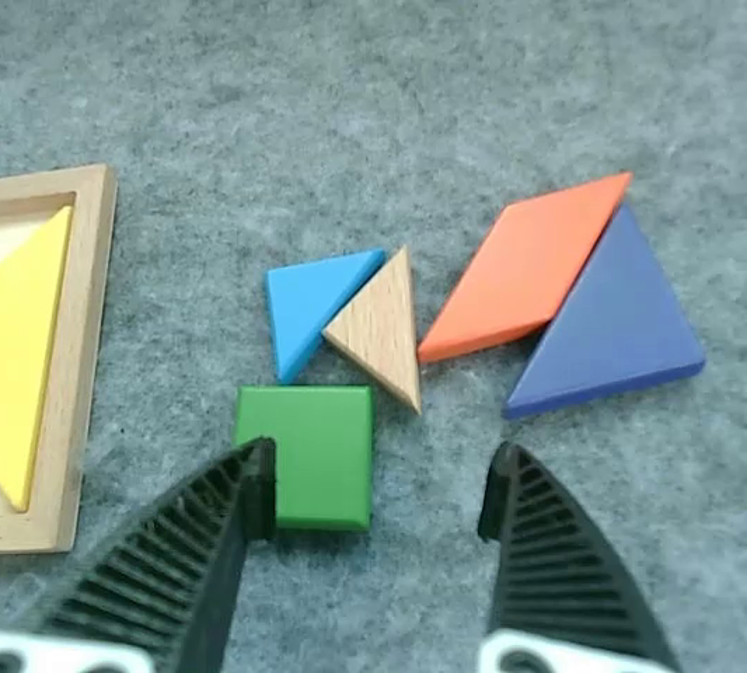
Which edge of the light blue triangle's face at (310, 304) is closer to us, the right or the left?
The right edge.

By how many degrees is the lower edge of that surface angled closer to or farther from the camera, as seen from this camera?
Closer to the camera by 26°.

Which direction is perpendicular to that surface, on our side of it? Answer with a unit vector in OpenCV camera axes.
[-0.08, -0.39, -0.92]

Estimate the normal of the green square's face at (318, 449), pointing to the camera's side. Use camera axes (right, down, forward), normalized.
[-0.09, -0.41, -0.91]

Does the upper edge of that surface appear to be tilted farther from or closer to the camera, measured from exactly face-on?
Farther from the camera.

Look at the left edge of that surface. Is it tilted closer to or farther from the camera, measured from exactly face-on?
Farther from the camera.

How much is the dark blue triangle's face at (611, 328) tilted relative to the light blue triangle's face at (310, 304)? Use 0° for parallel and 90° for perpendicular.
3°.

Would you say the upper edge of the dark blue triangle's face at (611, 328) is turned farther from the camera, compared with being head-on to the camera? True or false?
True.

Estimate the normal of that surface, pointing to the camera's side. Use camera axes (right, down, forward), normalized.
[-0.13, -0.40, -0.91]

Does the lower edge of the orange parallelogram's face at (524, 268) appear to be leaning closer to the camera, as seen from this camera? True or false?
True.

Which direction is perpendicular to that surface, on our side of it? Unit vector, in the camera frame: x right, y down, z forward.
[-0.12, -0.39, -0.91]

